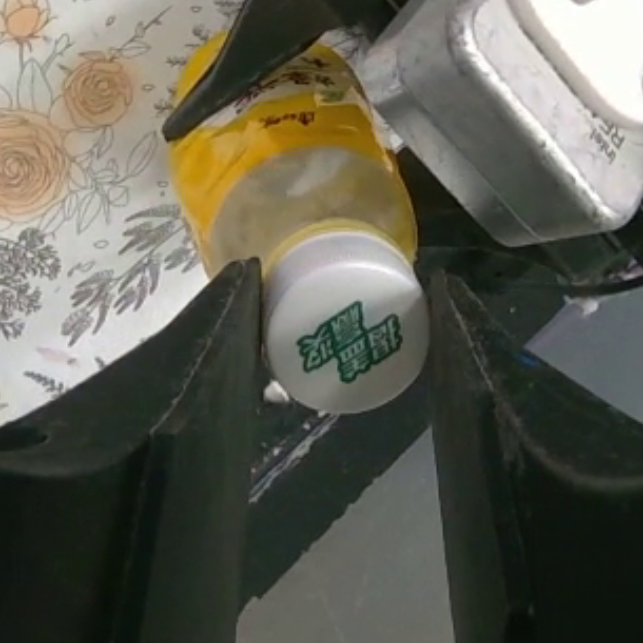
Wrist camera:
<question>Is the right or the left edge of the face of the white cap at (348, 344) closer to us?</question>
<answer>the left edge</answer>
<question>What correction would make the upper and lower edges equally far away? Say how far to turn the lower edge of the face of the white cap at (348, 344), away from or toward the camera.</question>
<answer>turn it toward the camera by 22 degrees</answer>
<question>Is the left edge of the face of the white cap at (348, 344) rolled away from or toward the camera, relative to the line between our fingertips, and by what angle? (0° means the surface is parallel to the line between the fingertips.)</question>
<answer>toward the camera by 11 degrees</answer>
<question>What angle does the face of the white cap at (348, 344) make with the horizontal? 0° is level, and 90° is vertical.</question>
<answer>24 degrees</answer>
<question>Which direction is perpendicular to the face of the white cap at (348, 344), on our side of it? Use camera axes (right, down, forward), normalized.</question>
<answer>(0.15, 0.34, -0.93)</answer>
